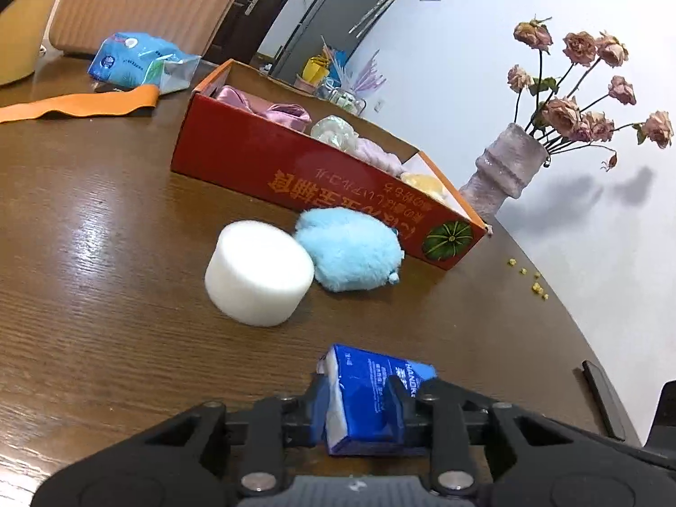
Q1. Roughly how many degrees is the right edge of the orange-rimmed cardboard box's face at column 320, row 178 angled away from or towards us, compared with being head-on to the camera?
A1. Away by 7 degrees.

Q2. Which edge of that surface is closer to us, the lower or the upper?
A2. Upper.

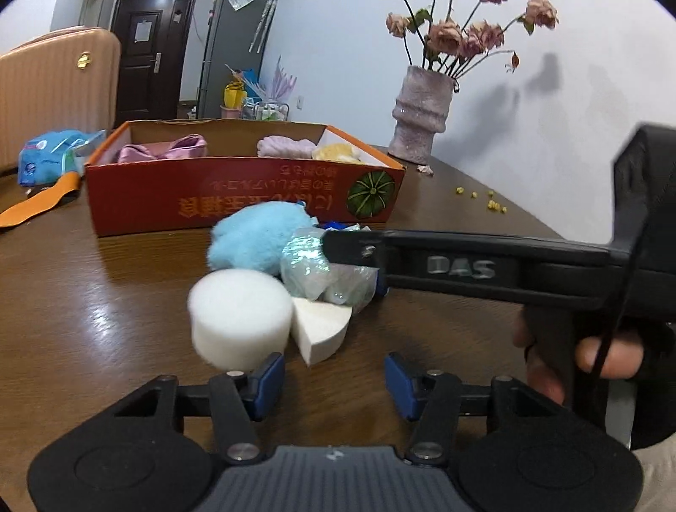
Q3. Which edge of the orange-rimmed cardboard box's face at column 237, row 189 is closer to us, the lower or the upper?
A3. Upper.

